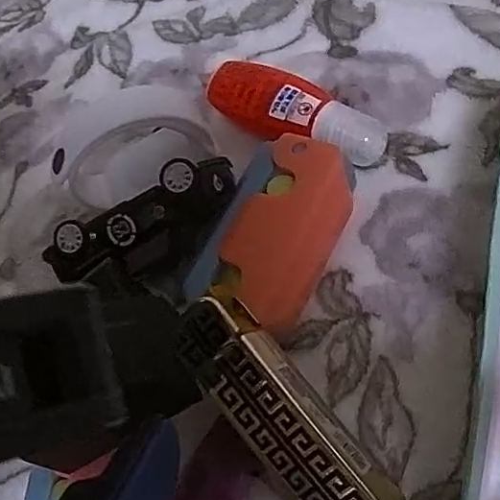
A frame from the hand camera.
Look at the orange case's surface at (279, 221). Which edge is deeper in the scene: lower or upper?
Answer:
The upper edge
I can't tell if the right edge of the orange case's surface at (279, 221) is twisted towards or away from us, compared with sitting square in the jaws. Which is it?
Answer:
Towards us
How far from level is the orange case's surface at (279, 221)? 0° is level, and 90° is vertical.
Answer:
1°
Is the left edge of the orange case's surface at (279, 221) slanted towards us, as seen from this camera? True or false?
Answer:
False
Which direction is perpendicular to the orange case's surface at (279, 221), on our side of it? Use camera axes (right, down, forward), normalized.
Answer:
[-0.31, -0.46, -0.83]
